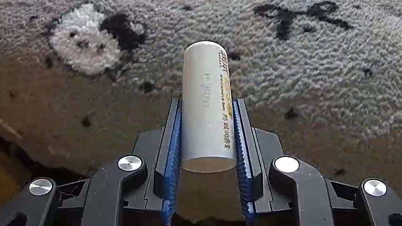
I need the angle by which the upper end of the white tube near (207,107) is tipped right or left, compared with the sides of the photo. 2 deg left
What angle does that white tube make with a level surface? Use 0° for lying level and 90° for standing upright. 2 deg
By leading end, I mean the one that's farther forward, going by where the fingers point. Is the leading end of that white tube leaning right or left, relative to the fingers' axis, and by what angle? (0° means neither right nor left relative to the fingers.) 2 deg left
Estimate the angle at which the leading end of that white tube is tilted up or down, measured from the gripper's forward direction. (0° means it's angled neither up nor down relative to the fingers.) 30 deg up
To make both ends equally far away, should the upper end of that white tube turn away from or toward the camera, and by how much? turn it 33 deg toward the camera
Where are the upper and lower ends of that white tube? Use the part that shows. (205,41) and (210,172)
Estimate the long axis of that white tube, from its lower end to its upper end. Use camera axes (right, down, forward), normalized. [-0.02, -0.87, 0.50]
